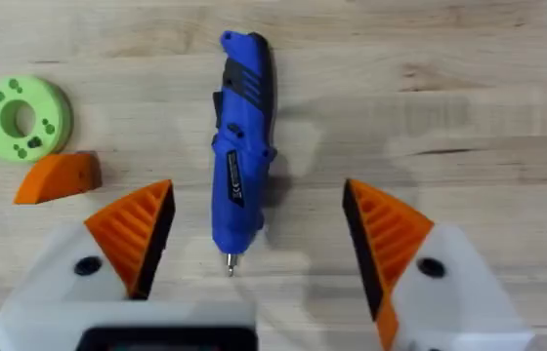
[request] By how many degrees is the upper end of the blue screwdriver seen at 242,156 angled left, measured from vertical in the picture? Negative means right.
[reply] -6
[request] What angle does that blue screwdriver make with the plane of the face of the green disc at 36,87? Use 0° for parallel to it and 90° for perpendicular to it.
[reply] 3 deg
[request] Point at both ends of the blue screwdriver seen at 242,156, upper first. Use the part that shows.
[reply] 254,33 and 230,276
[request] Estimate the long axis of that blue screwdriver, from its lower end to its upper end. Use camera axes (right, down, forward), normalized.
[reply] (0.10, -0.99, -0.03)
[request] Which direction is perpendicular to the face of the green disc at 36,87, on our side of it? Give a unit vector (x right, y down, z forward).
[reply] (-0.01, 0.08, -1.00)
